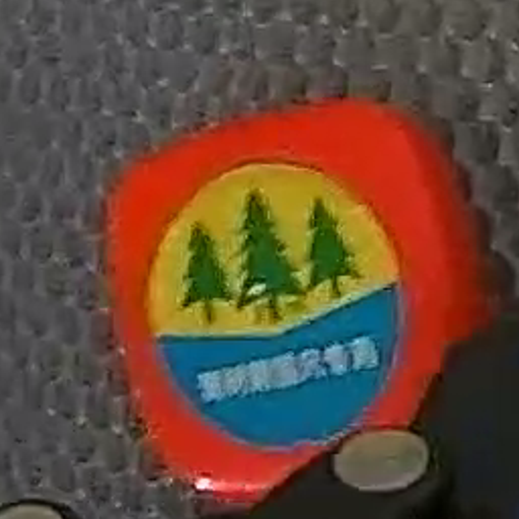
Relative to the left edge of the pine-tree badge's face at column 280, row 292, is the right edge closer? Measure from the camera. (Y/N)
Y

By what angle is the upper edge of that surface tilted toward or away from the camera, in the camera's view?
away by 7°

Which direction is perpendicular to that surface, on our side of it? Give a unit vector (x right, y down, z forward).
(-0.45, -0.13, -0.88)

